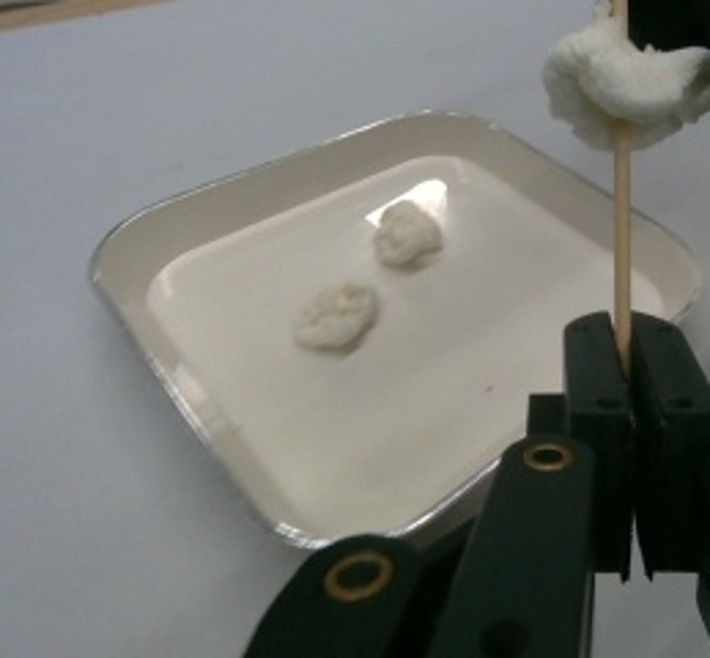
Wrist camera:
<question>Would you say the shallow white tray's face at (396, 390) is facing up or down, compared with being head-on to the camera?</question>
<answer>Up.</answer>
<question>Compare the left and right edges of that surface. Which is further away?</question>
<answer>The left edge.</answer>
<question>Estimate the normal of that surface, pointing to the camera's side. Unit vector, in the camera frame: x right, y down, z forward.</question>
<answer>x=-0.17, y=-0.67, z=-0.72</answer>
